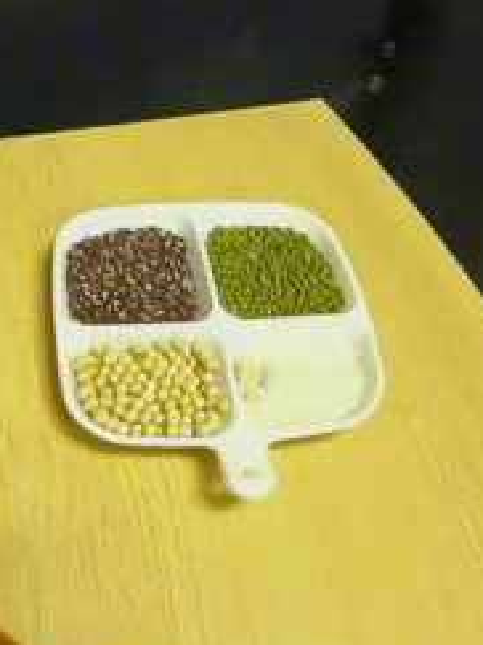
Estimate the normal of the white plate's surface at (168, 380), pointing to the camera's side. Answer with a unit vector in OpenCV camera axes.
(0.25, -0.60, -0.76)
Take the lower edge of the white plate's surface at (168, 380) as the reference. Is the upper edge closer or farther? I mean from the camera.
farther
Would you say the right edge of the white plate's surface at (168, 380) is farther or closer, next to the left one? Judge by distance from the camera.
farther
